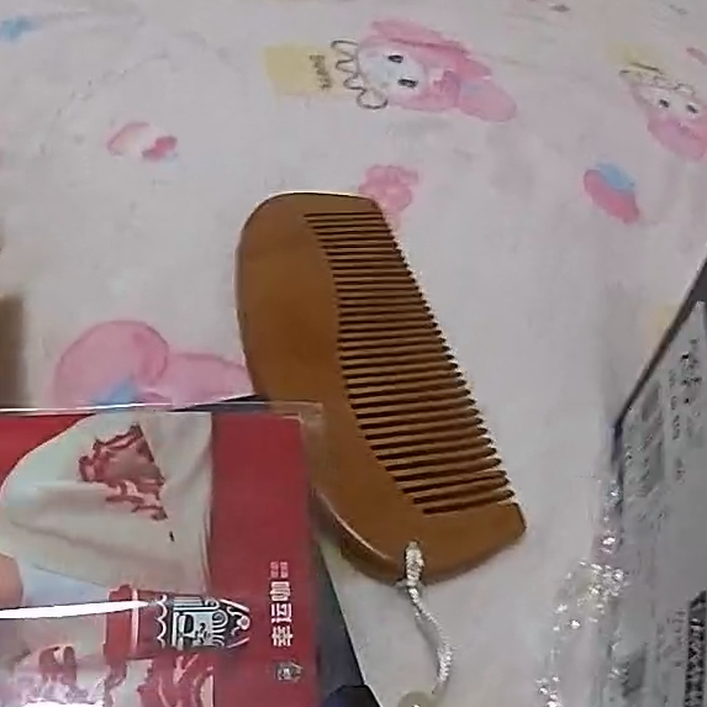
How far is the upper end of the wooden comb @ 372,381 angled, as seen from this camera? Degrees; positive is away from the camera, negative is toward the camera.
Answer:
40
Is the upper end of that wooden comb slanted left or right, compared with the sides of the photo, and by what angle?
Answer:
22 degrees left
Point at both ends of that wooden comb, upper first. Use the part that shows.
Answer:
287,190 and 444,577
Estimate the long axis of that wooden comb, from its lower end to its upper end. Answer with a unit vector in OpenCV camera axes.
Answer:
[-0.29, -0.72, 0.63]
